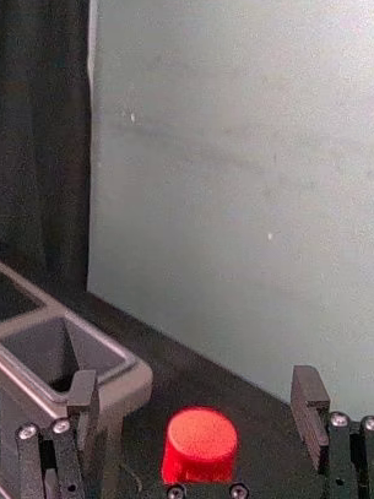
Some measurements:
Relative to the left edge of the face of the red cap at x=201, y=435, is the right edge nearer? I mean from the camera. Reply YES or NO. NO
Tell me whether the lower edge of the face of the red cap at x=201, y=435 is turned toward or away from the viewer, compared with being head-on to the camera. Toward the viewer
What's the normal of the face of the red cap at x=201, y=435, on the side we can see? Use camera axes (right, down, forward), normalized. x=0.14, y=-0.88, z=-0.46
